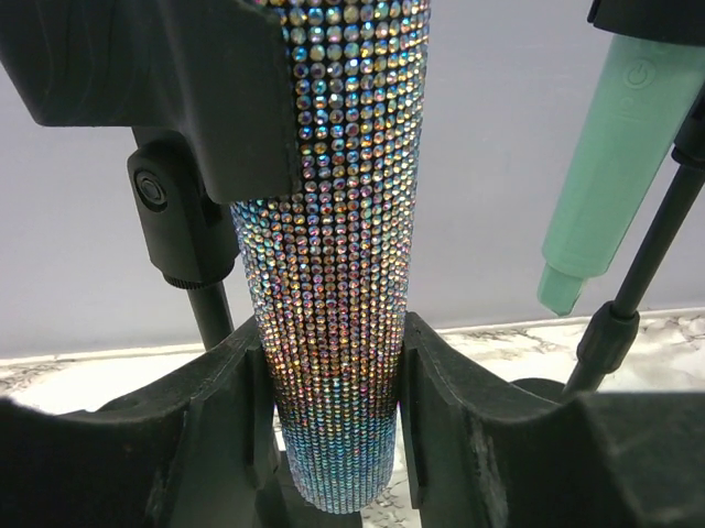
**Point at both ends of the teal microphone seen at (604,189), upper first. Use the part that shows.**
(674,41) and (547,310)

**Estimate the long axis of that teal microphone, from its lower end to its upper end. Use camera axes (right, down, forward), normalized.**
[0.03, -0.76, -0.65]

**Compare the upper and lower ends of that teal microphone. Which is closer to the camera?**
upper

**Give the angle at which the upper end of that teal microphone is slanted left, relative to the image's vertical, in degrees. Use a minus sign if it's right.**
-25

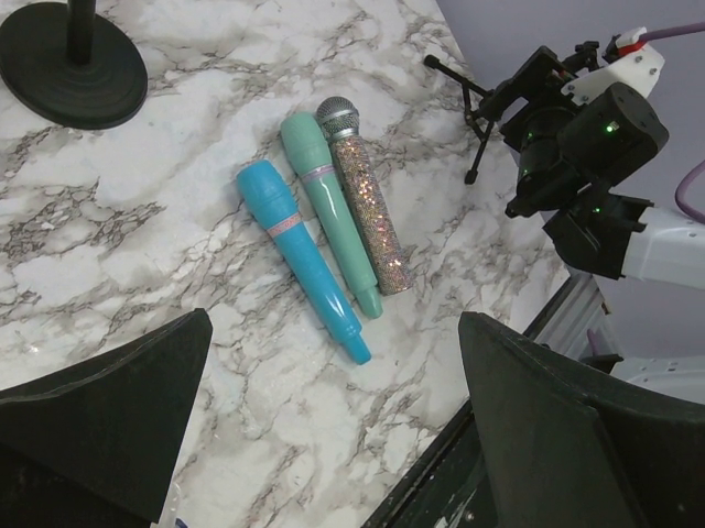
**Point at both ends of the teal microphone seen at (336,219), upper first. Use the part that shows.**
(293,115) and (377,317)

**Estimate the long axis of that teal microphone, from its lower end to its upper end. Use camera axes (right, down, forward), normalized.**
[-0.38, -0.92, -0.13]

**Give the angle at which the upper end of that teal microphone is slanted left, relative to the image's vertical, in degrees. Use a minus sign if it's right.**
23

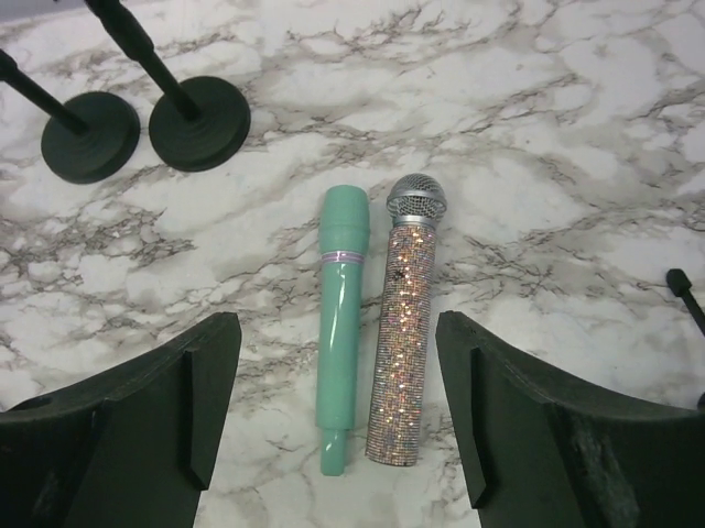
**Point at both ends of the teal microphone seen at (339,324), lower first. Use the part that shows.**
(330,475) and (346,185)

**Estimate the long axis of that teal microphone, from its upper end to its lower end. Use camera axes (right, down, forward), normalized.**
[-0.05, 0.98, -0.20]

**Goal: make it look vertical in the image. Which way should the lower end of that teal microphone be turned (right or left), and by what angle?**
turn it 3° right

